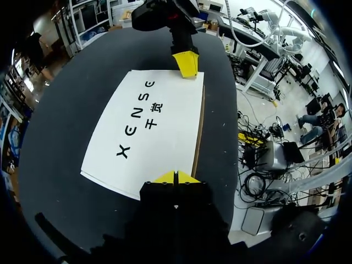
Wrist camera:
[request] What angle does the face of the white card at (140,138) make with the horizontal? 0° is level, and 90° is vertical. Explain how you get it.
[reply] Normal (right, down, forward): (-0.04, -0.38, -0.92)
Up: (0.08, -0.40, -0.91)
Result: 7 degrees.
